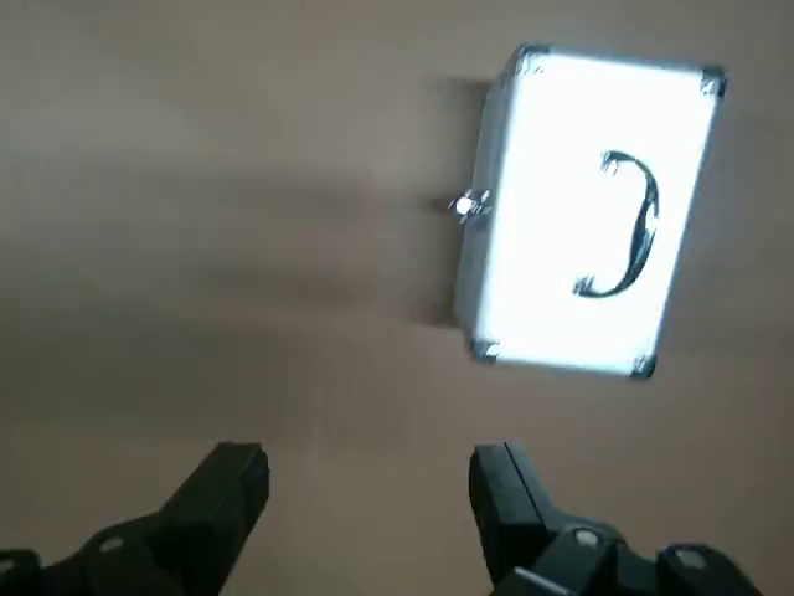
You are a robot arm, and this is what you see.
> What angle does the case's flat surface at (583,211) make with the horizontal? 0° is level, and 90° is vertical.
3 degrees
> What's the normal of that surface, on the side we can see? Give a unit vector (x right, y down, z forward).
(-0.07, 0.21, -0.98)
